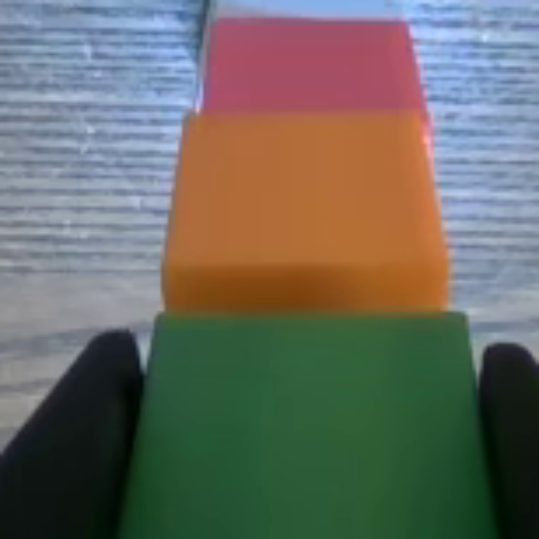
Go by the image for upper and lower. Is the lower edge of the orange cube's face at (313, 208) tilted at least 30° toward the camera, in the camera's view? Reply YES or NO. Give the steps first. Normal (right, down, forward): x=-0.02, y=-0.70, z=-0.71
Result: YES
